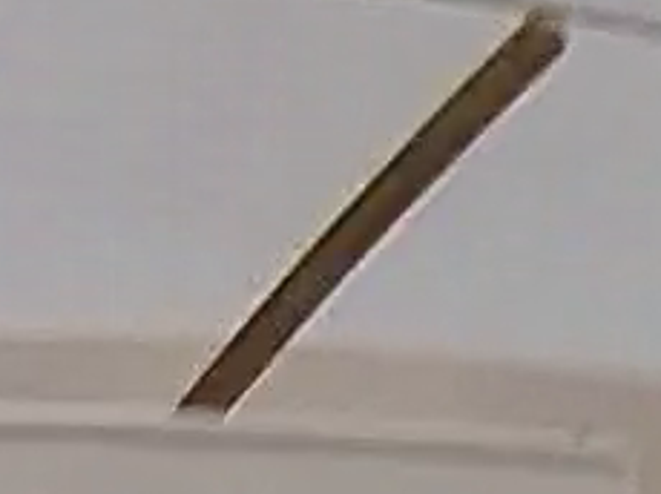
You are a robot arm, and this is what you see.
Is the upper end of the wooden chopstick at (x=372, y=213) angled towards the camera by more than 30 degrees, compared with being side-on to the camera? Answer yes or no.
no
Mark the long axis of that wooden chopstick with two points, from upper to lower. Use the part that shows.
(x=560, y=19) and (x=194, y=417)
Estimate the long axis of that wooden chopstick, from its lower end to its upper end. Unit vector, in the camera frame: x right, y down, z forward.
x=0.59, y=-0.72, z=-0.36
